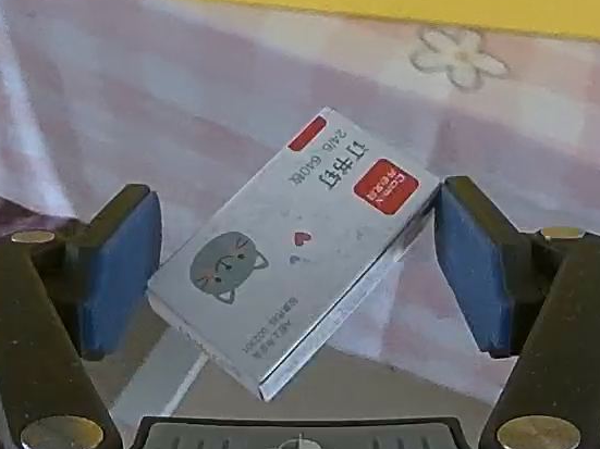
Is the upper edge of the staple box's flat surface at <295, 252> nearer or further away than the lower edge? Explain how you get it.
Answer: Normal (right, down, forward): x=-0.05, y=-0.48, z=-0.87
Result: Further away
